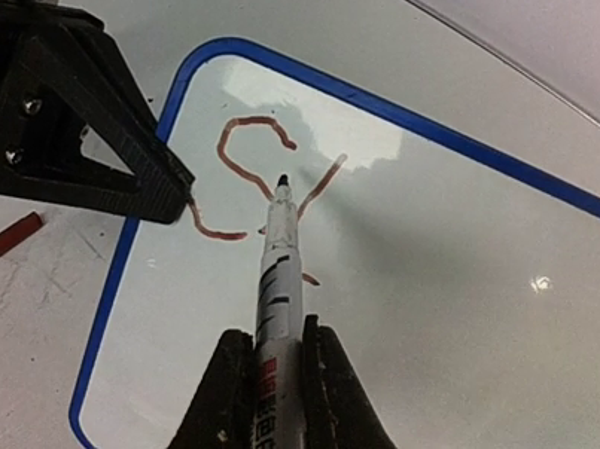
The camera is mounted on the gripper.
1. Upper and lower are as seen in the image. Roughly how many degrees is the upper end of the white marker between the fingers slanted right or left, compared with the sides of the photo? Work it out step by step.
Ends: upper [283, 176]; lower [277, 448]
Result: right by 1 degree
